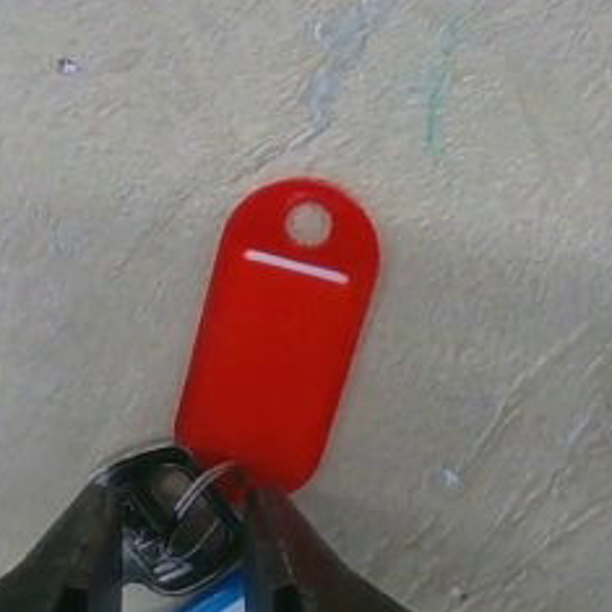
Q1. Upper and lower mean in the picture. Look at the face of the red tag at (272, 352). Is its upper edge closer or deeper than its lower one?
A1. closer

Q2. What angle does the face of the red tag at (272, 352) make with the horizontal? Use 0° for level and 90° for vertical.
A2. 2 degrees

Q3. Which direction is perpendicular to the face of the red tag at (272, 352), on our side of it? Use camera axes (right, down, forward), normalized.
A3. [0.02, 0.25, -0.97]

